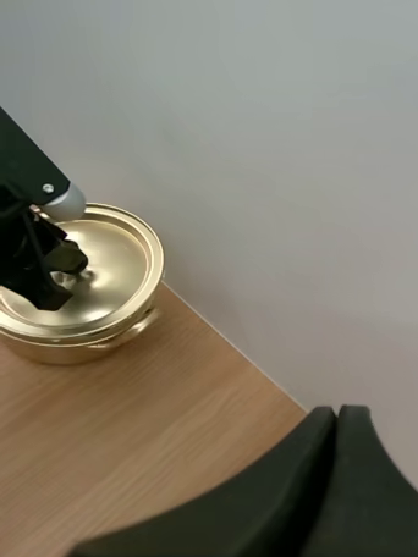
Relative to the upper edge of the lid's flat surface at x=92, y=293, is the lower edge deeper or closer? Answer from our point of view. closer
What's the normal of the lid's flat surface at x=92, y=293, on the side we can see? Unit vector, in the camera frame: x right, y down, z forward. x=0.00, y=-0.48, z=-0.88
